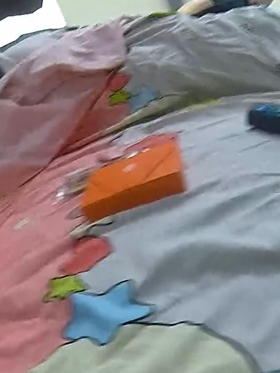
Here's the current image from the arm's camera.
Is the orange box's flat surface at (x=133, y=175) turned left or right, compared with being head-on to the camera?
Left
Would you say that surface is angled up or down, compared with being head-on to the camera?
Up
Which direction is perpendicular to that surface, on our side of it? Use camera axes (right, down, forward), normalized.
[-0.40, -0.78, -0.49]
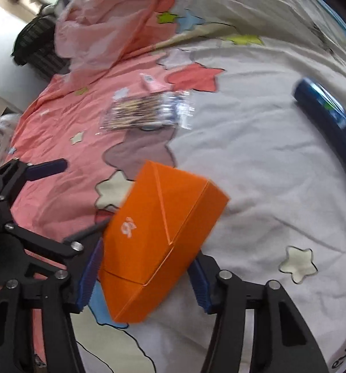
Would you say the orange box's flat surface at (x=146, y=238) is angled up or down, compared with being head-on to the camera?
Up
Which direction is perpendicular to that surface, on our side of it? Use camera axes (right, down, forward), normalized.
[-0.65, -0.36, -0.66]
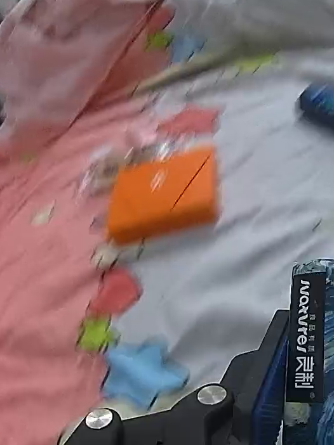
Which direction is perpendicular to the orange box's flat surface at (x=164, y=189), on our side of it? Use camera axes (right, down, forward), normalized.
[-0.41, -0.59, -0.69]
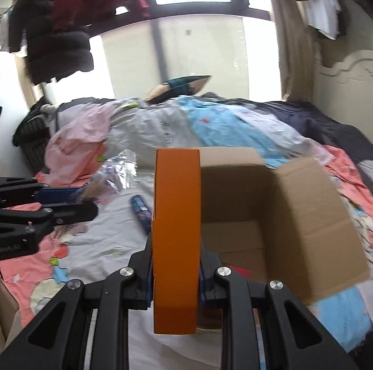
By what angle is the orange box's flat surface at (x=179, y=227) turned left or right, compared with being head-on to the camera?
0 degrees
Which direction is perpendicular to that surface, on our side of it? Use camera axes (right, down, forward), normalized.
[0.04, -0.20, -0.98]
